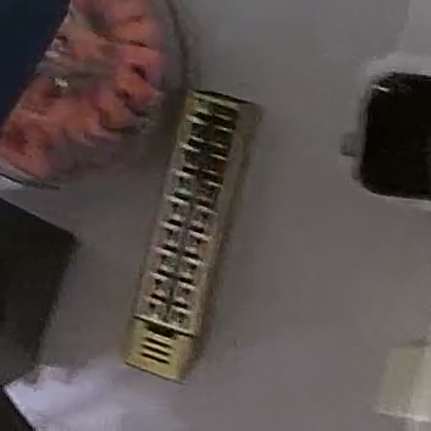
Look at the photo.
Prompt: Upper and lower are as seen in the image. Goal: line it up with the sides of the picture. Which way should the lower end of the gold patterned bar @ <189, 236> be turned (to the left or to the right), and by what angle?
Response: Turn it 15° right.

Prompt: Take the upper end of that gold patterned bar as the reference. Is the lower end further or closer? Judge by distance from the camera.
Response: Further.

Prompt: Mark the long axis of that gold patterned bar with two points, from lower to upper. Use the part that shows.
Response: <153, 376> and <227, 94>

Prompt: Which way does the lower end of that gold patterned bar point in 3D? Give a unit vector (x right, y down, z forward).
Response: x=-0.25, y=0.95, z=0.21

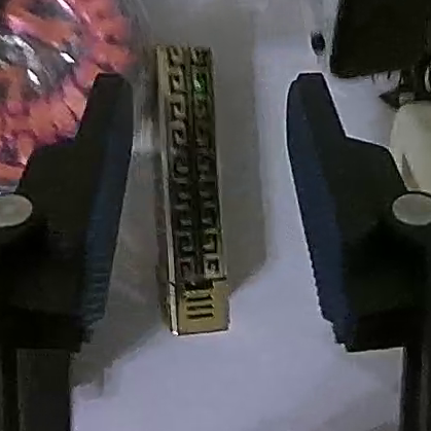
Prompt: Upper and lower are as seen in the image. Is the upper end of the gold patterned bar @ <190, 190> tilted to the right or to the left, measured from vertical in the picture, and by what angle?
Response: 3° left.

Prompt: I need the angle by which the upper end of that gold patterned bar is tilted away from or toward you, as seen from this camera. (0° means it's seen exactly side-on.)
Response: 5° toward.

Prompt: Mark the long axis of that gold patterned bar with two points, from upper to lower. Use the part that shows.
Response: <183, 44> and <198, 334>

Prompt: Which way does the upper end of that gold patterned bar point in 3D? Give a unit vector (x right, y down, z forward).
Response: x=-0.05, y=-0.99, z=-0.13

